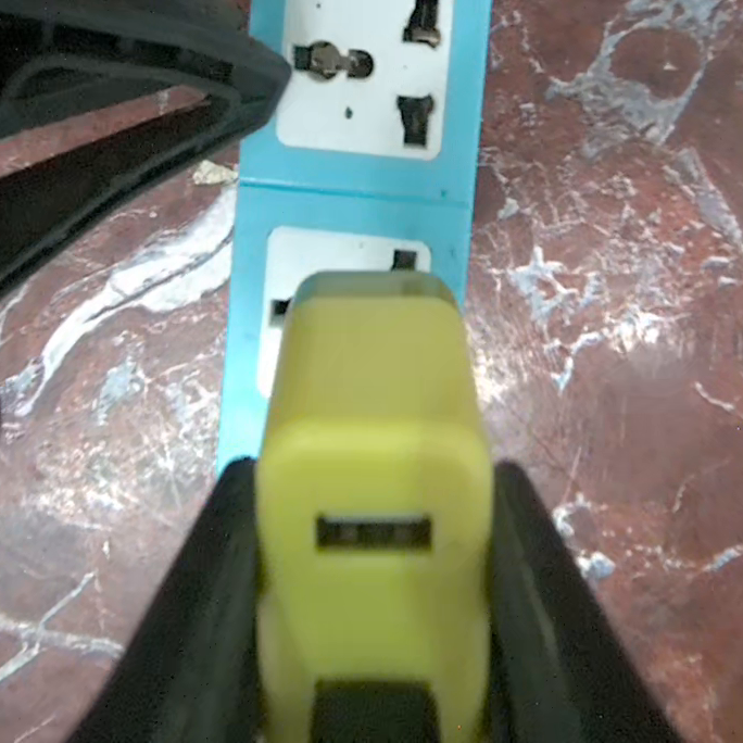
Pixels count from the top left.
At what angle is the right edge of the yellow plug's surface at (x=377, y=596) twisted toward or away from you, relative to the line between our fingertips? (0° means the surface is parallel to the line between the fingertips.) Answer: 1° toward
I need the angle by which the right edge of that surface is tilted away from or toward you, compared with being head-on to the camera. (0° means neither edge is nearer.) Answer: 1° toward
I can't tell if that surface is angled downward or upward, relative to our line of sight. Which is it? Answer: down
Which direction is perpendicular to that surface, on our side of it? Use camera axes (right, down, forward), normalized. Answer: [-0.03, 0.40, -0.92]
